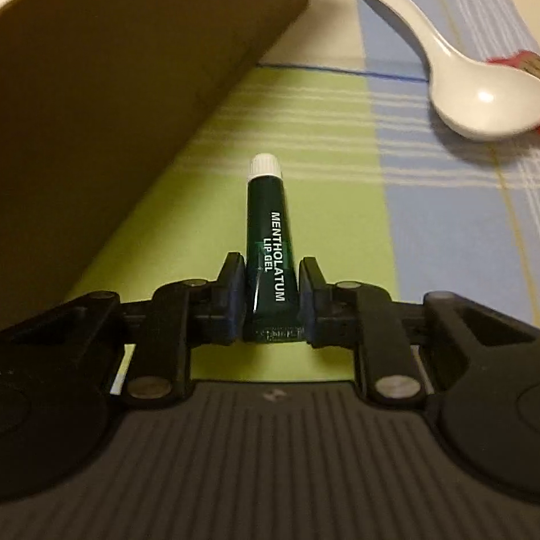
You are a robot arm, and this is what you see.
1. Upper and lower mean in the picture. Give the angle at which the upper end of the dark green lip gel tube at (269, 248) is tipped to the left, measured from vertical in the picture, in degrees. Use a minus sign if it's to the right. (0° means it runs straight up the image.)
3
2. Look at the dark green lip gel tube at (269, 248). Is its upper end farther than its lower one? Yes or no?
Yes.
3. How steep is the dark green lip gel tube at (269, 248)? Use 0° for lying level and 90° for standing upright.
21 degrees.
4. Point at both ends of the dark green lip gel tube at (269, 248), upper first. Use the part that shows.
(264, 153) and (275, 343)
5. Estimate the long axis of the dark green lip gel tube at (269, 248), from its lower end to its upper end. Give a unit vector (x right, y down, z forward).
(-0.04, -0.76, 0.64)
